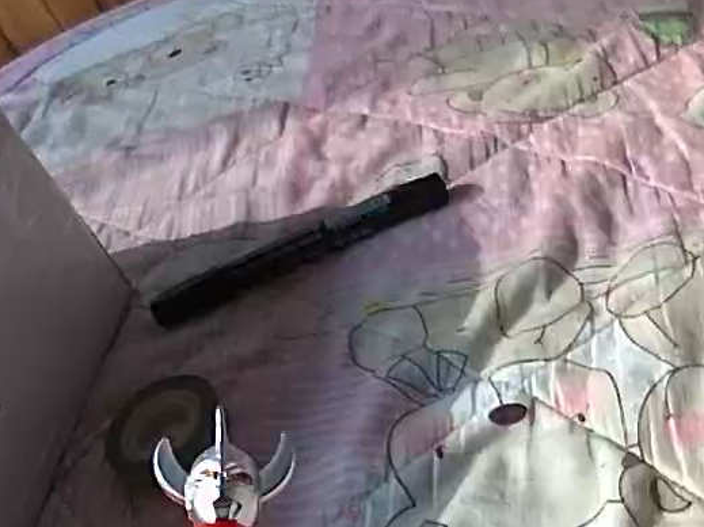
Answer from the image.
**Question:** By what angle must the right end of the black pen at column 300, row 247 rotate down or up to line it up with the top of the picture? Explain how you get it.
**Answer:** Ends: right column 448, row 184; left column 154, row 316
Result: turn it 24° down

